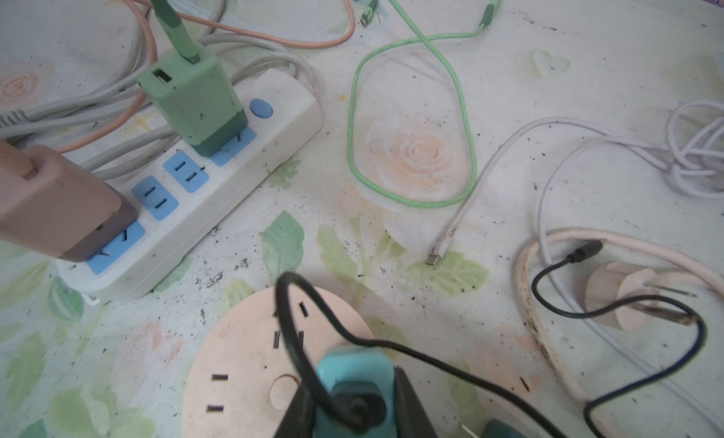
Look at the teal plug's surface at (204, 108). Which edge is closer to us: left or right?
left

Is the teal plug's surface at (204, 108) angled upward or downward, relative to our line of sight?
down

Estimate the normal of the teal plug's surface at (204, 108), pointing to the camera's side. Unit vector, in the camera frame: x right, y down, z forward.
(0.77, 0.56, -0.30)

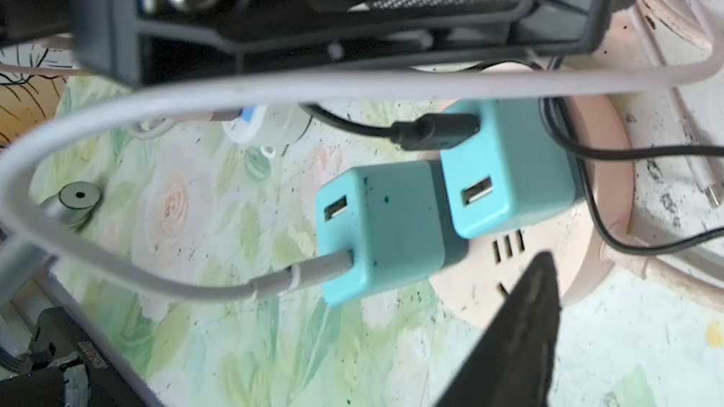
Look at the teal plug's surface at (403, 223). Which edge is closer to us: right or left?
left

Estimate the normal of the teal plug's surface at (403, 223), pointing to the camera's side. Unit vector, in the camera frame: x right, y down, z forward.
(0.48, -0.23, -0.85)

